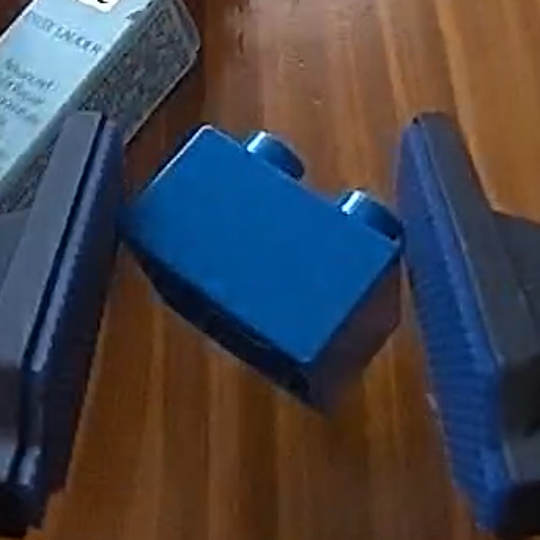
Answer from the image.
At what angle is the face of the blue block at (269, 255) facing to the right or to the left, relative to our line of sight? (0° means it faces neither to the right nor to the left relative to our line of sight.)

5 deg to the left

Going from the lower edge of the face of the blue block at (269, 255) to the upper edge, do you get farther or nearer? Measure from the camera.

Farther

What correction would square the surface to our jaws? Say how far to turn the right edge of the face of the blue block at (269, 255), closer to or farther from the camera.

Turn it 5 deg farther from the camera

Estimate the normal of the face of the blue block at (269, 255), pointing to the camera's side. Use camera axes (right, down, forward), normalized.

x=-0.07, y=-0.32, z=-0.94

